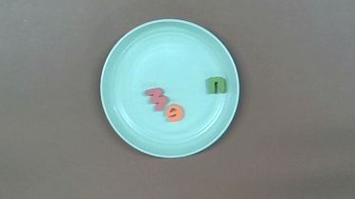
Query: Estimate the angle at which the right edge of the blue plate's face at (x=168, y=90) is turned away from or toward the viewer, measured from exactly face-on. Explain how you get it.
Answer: Normal (right, down, forward): x=0.00, y=0.12, z=-0.99
Result: toward the viewer by 2°
